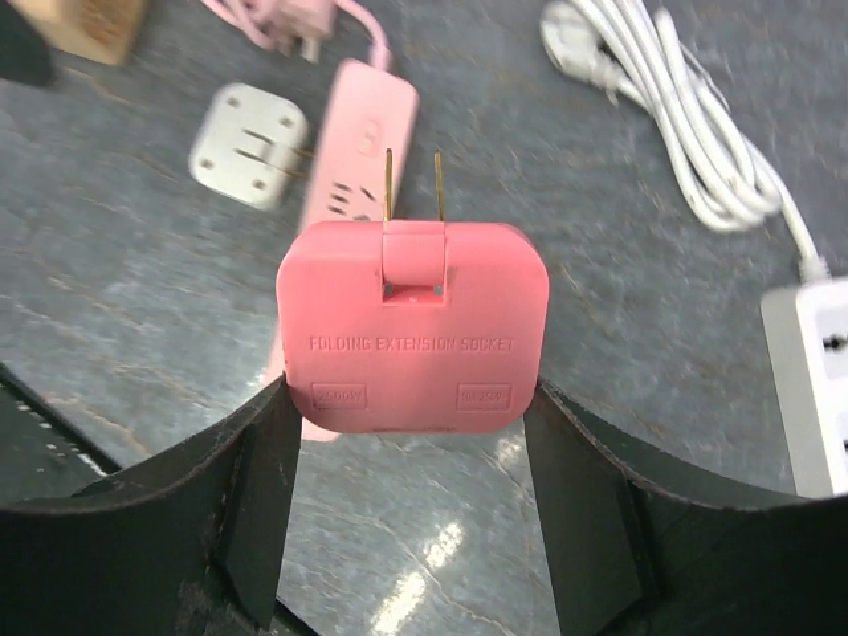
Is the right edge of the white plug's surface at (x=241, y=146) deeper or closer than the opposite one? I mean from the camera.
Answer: Closer.
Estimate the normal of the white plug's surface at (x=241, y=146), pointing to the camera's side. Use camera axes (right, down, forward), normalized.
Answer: [-0.08, -0.06, -1.00]
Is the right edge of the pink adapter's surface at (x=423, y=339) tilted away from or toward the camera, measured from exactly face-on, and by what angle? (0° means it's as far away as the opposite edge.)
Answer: Away from the camera by 1 deg.
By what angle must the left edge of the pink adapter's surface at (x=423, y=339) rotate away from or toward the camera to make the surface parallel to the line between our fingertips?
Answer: Turn it away from the camera by 1 deg.
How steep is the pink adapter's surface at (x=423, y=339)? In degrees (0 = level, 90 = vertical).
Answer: 28 deg.
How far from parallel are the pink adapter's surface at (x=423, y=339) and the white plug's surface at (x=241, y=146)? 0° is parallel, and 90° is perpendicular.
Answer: 28 deg.
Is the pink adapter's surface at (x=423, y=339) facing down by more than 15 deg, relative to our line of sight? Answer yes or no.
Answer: Yes.
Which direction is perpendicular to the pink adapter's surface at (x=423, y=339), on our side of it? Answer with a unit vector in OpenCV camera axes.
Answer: [0.02, 0.40, -0.92]
